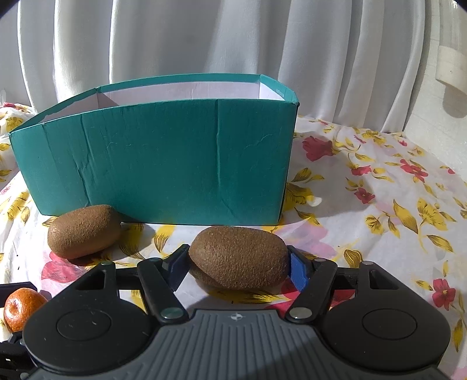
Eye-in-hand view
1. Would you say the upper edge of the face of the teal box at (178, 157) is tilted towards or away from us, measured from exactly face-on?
towards
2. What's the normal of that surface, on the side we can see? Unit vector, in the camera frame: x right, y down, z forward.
x=0.02, y=0.59, z=-0.81
